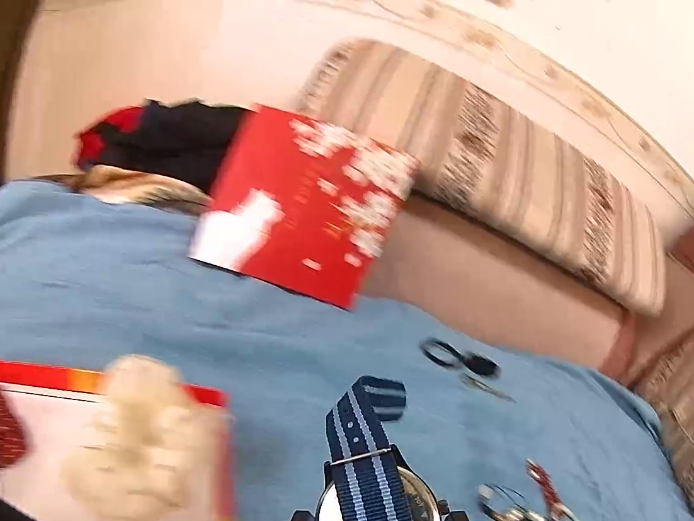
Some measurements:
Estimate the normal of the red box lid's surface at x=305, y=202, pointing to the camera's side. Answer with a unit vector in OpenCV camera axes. (0.06, 0.04, -1.00)
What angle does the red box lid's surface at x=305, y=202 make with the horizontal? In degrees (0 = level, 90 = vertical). 68°
